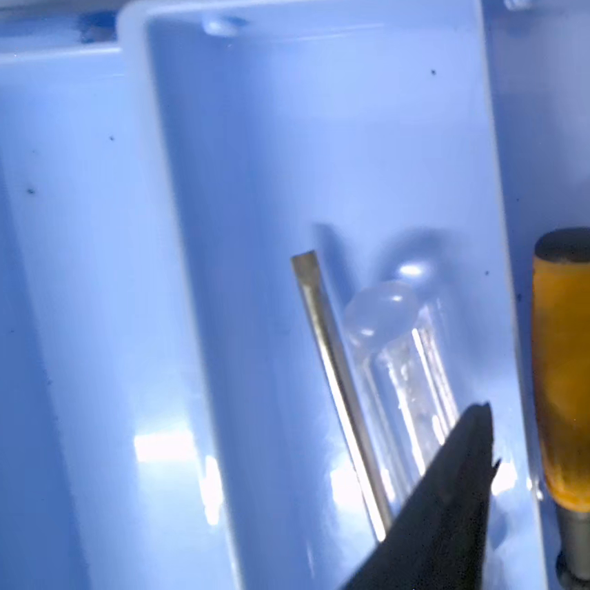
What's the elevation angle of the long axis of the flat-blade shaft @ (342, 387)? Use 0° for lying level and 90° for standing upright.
1°
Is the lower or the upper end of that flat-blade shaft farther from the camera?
the lower end
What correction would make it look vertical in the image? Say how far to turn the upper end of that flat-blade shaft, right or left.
turn it 17° right
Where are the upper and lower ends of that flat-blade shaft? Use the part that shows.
(302, 254) and (386, 536)
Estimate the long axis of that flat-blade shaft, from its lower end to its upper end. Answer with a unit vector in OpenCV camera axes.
(-0.32, -0.93, -0.16)
